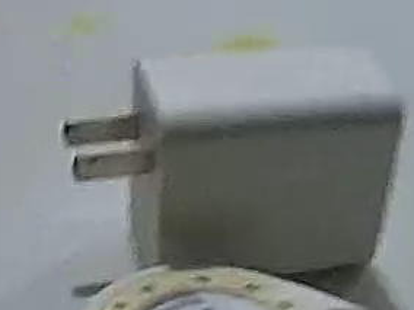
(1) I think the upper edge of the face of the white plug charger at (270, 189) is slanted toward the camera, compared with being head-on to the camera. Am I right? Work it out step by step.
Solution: Normal (right, down, forward): [0.22, 0.53, -0.82]
Result: Yes.
